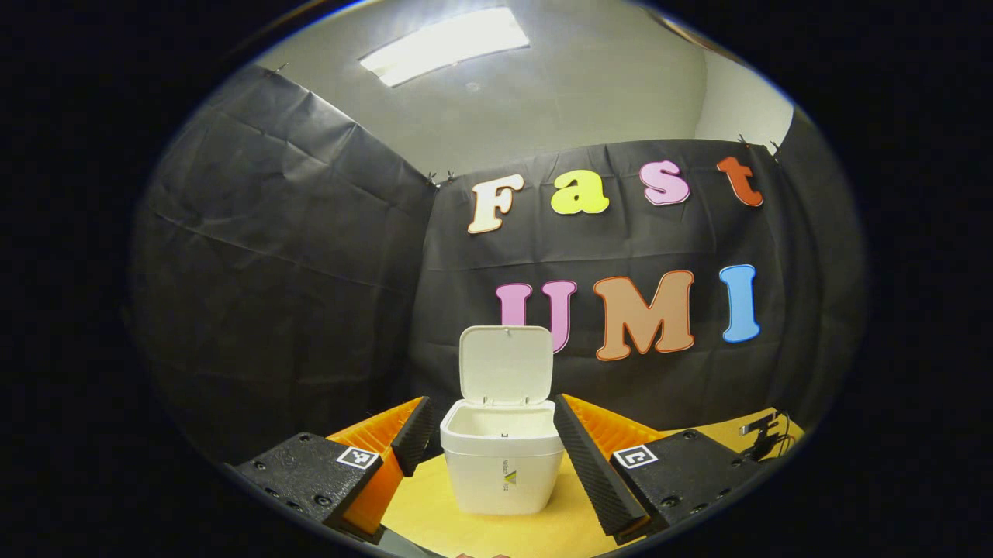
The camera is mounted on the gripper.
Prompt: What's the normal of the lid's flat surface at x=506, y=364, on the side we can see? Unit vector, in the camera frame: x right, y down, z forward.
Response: [-0.03, -0.10, -0.99]

